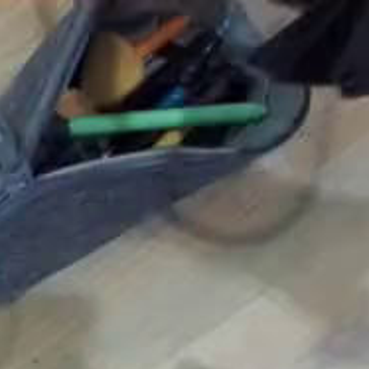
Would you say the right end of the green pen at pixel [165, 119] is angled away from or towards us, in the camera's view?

away

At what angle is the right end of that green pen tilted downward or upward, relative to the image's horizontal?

5 deg up

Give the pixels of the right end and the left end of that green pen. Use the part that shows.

[267, 111] and [67, 128]

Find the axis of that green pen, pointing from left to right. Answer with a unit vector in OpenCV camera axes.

[0.96, -0.08, 0.29]

